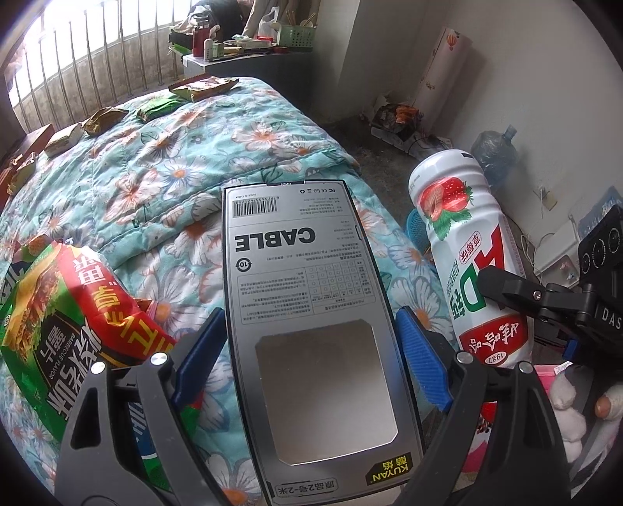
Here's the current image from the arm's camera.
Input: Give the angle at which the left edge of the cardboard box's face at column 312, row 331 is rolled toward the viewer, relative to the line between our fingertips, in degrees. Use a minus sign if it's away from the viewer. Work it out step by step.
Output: Normal (right, down, forward): x=0.12, y=-0.50, z=-0.86
Line between the fingertips: x=1.00, y=0.01, z=0.01
Result: 6
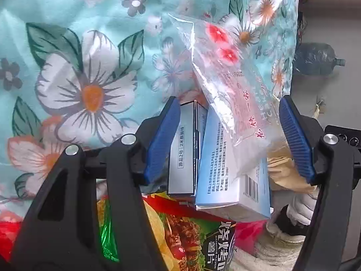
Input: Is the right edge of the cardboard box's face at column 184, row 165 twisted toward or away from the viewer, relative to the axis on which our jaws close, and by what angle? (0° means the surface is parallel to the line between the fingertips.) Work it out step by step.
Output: Normal (right, down, forward): x=-0.57, y=-0.40, z=-0.72
Line between the fingertips: x=0.97, y=0.05, z=-0.22
Result: 25 degrees toward
